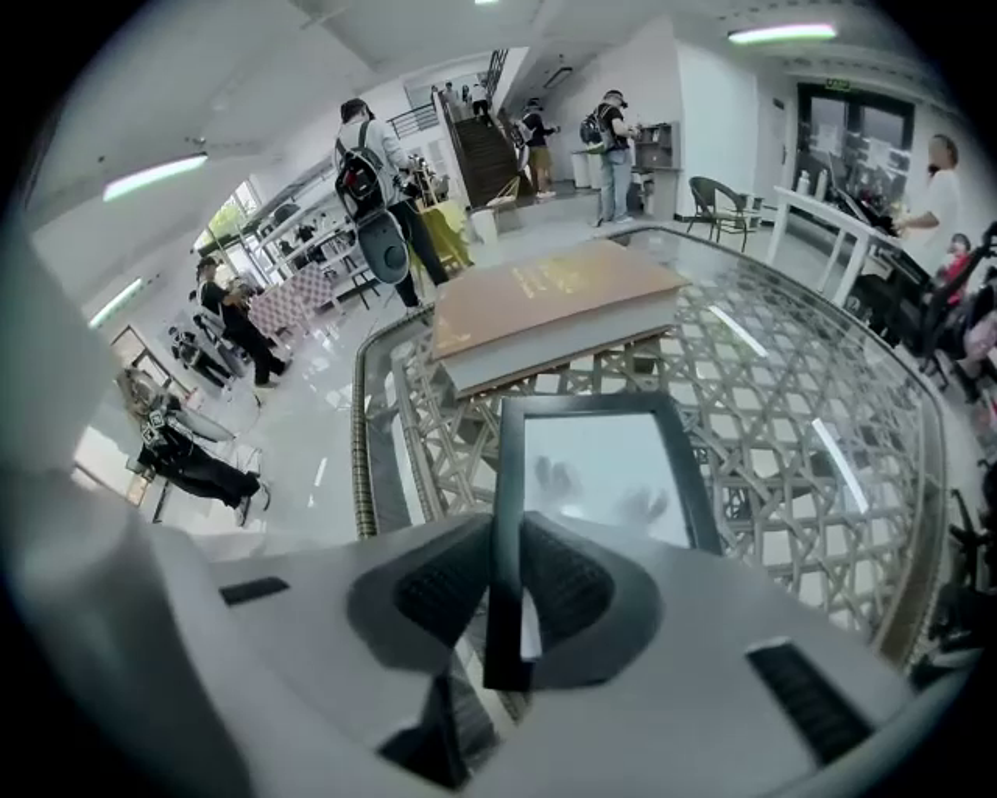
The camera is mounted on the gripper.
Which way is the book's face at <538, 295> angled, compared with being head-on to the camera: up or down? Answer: up
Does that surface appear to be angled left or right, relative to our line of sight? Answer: left
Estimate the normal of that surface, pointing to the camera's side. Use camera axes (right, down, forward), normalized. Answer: [-0.26, -0.59, -0.76]
